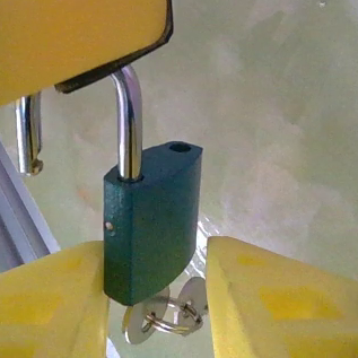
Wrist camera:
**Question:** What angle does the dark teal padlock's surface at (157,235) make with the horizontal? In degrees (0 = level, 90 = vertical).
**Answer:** 78 degrees

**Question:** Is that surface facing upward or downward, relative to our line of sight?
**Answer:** Down

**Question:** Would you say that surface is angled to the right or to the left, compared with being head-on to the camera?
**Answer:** Right

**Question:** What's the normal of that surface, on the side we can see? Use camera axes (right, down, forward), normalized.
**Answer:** (0.72, 0.31, -0.62)

